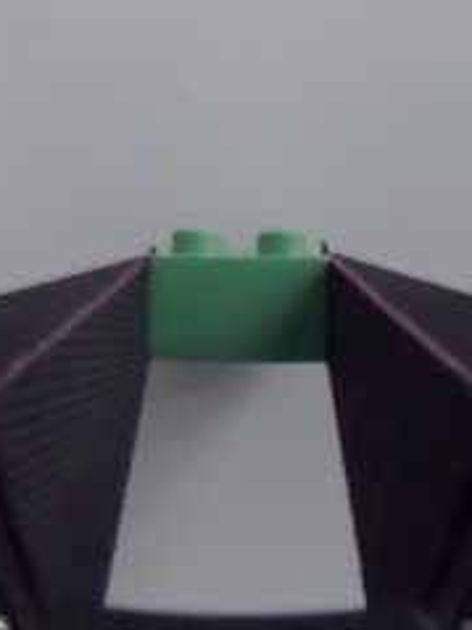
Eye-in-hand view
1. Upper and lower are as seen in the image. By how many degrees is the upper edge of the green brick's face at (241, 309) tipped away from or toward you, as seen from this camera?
Toward by 15 degrees
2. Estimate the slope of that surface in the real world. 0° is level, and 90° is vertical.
7 degrees
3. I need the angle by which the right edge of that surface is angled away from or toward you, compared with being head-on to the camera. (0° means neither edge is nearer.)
Toward by 1 degree
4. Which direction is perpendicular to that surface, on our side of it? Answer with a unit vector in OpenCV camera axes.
(-0.03, 0.26, -0.96)
